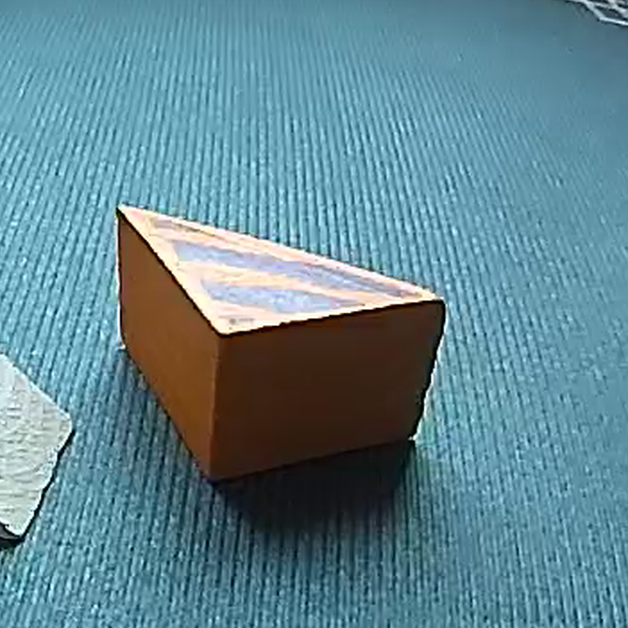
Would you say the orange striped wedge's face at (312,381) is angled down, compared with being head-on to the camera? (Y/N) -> Y
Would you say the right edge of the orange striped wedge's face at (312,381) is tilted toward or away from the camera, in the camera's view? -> away
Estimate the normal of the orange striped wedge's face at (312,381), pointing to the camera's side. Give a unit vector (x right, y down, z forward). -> (0.46, 0.53, -0.71)
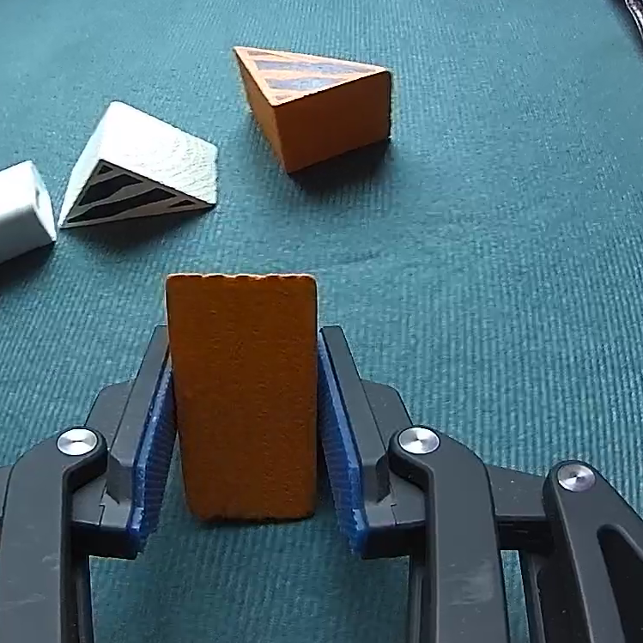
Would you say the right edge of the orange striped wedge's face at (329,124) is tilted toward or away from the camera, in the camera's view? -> away
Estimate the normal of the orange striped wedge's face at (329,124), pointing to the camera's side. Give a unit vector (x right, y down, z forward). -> (0.37, 0.80, -0.47)
